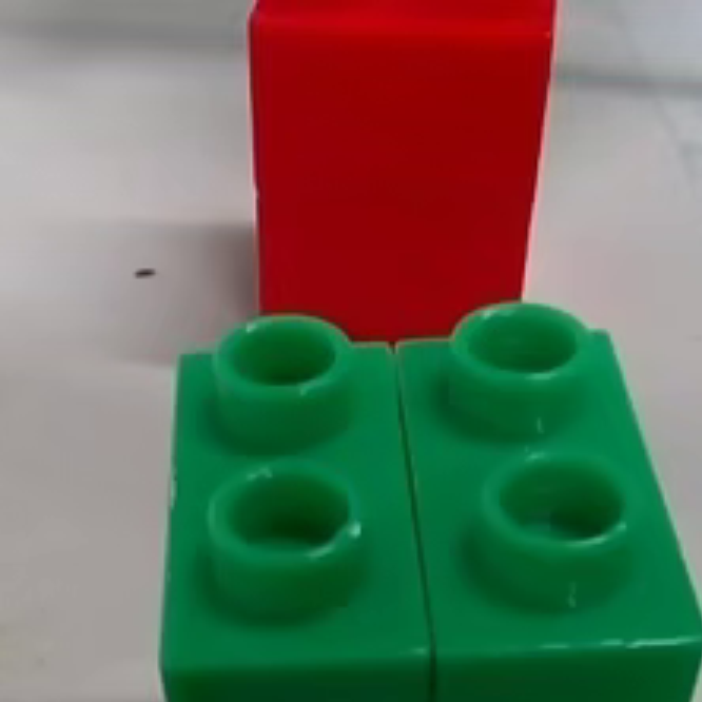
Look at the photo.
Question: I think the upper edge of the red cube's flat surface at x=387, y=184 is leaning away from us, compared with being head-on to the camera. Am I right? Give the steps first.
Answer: Normal (right, down, forward): x=-0.09, y=0.53, z=-0.84
Result: no

